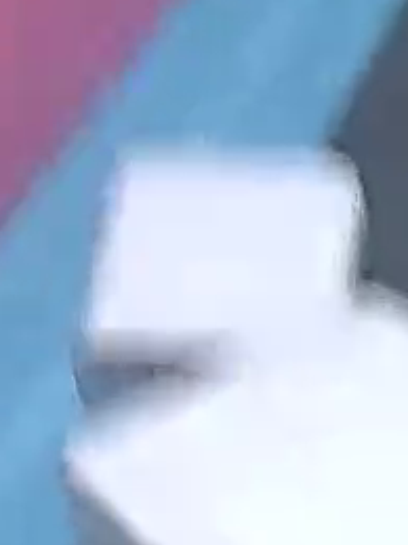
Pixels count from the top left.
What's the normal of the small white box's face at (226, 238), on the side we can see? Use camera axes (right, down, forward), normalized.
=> [-0.02, -0.70, -0.71]
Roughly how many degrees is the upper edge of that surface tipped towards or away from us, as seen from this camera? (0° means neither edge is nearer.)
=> Away by 46 degrees
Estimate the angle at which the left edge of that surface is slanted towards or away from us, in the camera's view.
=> Away by 1 degree
